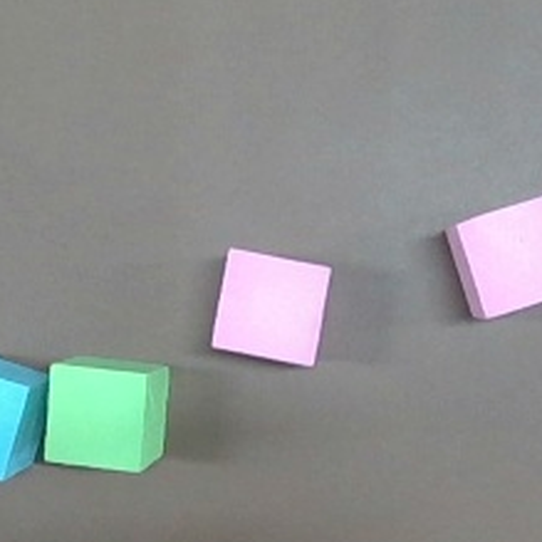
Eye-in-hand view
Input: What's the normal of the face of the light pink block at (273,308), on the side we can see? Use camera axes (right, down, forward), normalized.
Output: (-0.09, -0.05, -0.99)
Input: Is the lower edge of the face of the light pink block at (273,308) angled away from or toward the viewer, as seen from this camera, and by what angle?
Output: Toward by 1°.
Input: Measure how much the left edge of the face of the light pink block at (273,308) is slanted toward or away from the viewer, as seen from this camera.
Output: Away by 5°.
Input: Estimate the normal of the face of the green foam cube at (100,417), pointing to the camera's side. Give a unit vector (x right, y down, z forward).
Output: (-0.13, -0.02, -0.99)
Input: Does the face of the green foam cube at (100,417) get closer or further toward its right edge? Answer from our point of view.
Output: Closer.
